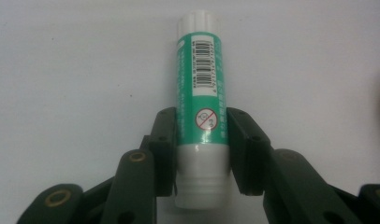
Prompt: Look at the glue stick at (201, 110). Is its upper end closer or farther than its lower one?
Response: Farther

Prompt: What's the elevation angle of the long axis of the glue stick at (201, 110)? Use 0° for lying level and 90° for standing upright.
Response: 5 degrees

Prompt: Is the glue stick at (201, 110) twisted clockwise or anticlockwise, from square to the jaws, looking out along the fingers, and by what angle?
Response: Clockwise by 2 degrees

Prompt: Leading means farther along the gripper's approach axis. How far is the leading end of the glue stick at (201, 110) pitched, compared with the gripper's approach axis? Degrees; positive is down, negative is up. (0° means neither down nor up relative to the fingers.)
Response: -51

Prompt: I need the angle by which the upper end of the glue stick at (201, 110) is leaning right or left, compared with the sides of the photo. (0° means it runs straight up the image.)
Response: 0 degrees

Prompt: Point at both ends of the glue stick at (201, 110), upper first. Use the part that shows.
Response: (201, 10) and (201, 208)

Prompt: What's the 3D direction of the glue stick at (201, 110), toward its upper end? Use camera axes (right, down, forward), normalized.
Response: [0.02, -0.93, 0.36]

